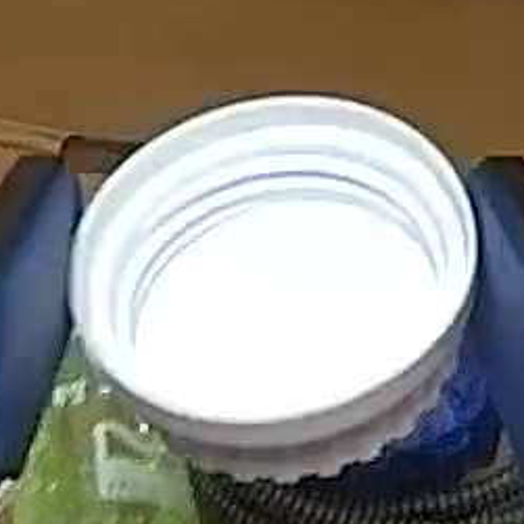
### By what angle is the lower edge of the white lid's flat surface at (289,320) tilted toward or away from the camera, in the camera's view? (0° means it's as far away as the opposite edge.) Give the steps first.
Normal (right, down, forward): [-0.08, -0.58, -0.81]
Result: toward by 33 deg

